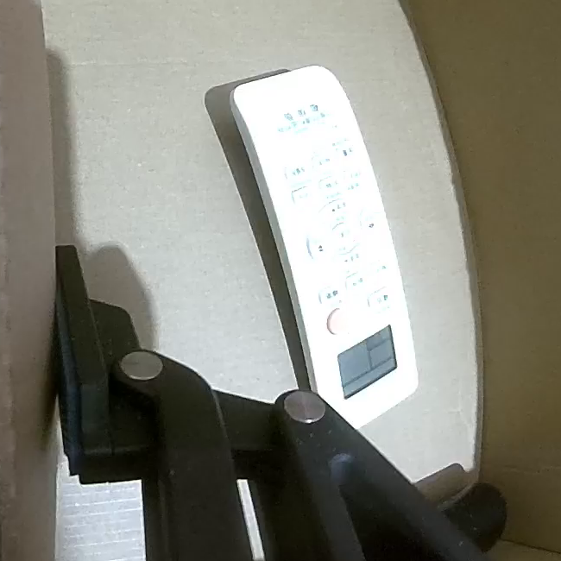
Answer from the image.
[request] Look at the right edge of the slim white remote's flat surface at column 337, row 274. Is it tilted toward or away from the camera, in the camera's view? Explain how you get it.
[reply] Normal (right, down, forward): x=0.46, y=0.03, z=-0.88
Result: away
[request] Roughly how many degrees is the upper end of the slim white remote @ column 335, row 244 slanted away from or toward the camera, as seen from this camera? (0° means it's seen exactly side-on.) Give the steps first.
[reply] Ends: upper column 277, row 68; lower column 370, row 425
Axis, lower to upper (right, down, forward): x=-0.28, y=-0.94, z=-0.17
Result: 9 degrees toward
